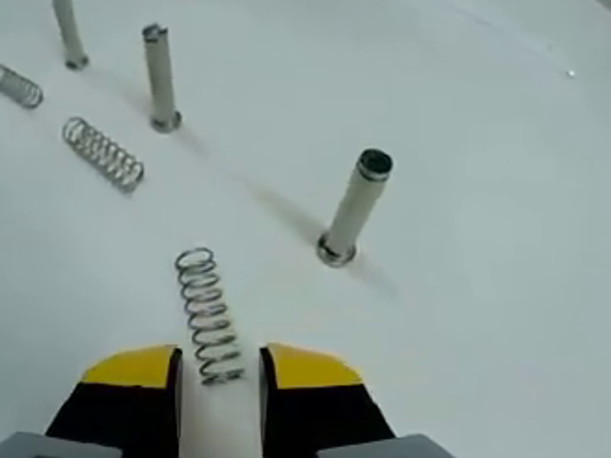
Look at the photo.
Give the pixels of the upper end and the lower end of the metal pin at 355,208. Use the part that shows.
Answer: 379,150 and 328,265
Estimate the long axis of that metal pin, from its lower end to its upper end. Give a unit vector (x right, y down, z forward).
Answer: (0.16, -0.52, -0.84)
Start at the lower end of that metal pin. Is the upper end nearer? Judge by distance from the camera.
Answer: yes
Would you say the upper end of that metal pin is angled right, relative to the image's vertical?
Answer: yes
